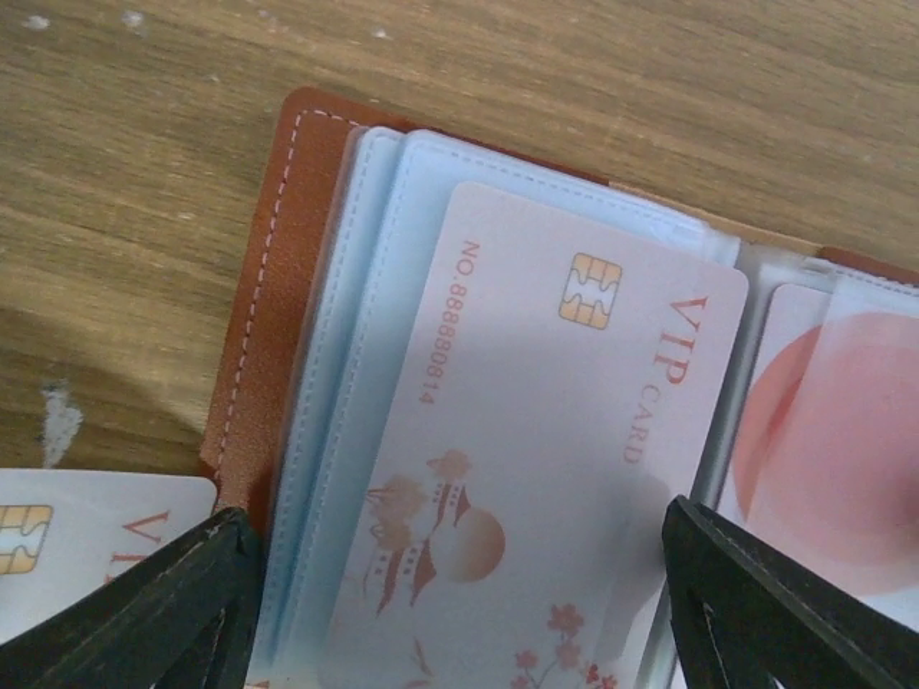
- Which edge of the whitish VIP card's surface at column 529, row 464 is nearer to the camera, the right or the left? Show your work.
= Normal (right, down, forward): [0.09, 0.05, -0.99]
Result: the left edge
